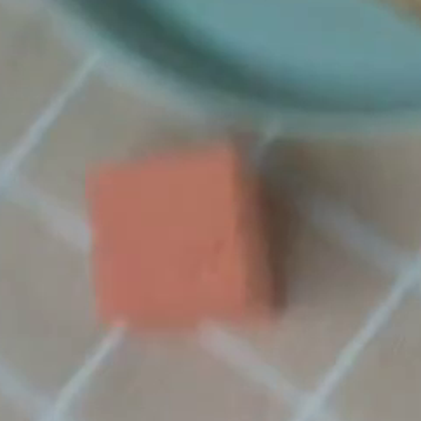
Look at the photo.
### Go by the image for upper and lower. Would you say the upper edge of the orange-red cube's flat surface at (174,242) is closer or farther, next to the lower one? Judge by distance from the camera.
Farther

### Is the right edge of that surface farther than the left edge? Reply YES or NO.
NO

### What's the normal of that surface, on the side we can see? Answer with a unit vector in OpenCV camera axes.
[-0.22, -0.19, -0.96]

